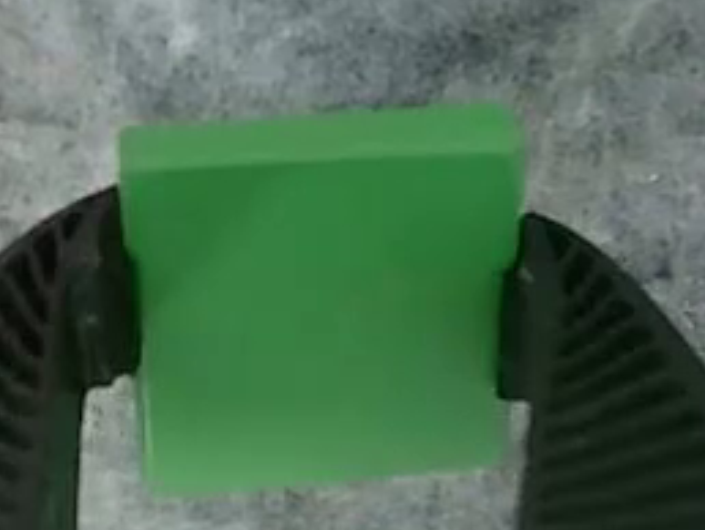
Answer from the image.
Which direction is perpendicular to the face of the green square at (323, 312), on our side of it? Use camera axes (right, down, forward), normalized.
(0.09, 0.52, -0.85)
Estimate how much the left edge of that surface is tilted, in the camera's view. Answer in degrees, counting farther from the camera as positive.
-5
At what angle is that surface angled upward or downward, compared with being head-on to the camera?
33 degrees down.
